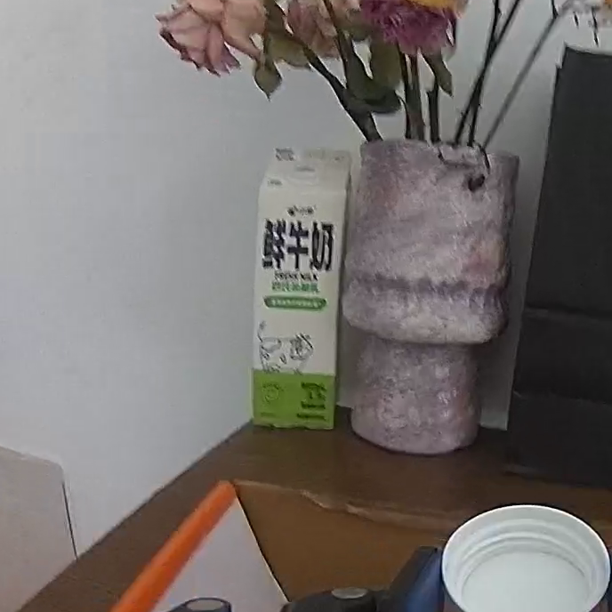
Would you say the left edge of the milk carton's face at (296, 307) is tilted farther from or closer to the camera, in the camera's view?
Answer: Farther
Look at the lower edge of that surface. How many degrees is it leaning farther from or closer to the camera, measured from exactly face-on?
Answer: Farther by 10°
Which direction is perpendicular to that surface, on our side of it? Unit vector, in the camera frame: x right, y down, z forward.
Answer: [-0.16, 0.16, -0.97]
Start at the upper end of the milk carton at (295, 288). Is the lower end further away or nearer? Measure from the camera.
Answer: Further away
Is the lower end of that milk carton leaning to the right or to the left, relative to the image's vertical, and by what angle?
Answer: Left by 4°
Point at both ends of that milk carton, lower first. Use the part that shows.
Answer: (289, 427) and (309, 149)
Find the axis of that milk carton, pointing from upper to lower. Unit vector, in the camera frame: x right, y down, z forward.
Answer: [-0.06, 0.98, 0.17]
